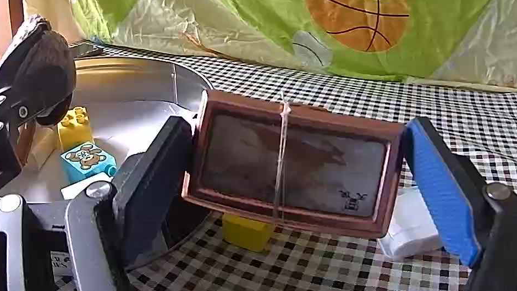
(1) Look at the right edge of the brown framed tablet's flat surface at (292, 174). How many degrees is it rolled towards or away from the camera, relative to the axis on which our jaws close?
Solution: 1 degree towards the camera
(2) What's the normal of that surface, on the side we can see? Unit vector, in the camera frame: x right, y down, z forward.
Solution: [-0.12, 0.03, -0.99]
